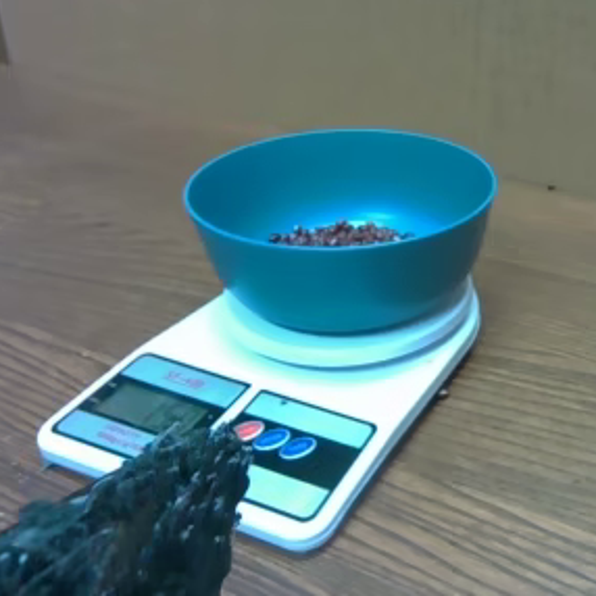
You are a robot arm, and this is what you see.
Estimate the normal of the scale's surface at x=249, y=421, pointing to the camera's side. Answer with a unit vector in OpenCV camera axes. x=-0.16, y=-0.78, z=-0.60
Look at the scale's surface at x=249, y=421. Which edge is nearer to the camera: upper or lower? lower
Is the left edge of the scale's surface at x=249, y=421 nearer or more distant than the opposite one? more distant
